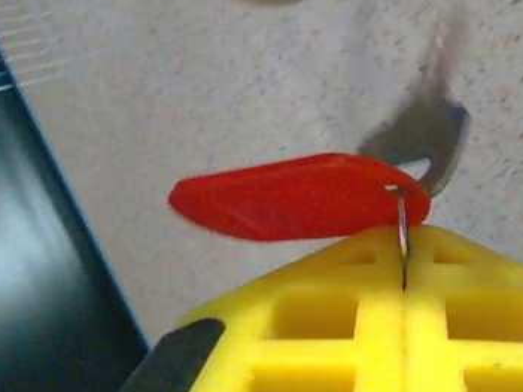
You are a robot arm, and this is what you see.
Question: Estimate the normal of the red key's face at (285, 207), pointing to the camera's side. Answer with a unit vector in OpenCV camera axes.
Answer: [-0.23, 0.84, -0.50]

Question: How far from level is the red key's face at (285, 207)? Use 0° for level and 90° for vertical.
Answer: 41 deg

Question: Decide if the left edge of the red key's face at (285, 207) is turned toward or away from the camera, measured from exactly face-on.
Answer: away

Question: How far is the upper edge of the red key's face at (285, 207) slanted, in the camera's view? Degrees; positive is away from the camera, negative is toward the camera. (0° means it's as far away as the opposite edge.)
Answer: -60

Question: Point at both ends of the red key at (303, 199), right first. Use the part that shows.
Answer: (429, 188) and (168, 211)

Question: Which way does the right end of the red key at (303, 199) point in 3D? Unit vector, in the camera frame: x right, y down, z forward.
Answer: [0.88, -0.06, -0.47]

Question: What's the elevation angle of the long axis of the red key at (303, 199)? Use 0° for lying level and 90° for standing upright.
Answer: 26 deg

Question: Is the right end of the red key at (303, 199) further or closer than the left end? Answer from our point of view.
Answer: closer

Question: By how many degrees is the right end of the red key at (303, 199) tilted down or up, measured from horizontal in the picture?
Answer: up by 5 deg

